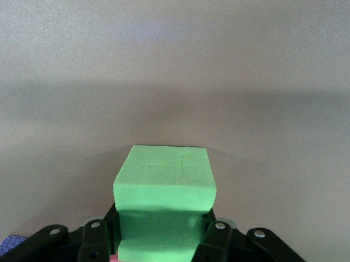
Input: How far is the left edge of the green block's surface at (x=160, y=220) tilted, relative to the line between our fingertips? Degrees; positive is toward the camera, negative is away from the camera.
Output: -1
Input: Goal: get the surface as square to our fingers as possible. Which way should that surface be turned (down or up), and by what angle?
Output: Turn it 13 degrees up.
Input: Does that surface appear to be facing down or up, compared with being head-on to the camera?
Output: Down.
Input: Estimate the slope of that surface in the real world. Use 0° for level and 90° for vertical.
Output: 1 degree.
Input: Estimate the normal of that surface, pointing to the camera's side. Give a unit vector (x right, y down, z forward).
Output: (-0.02, 0.30, -0.95)
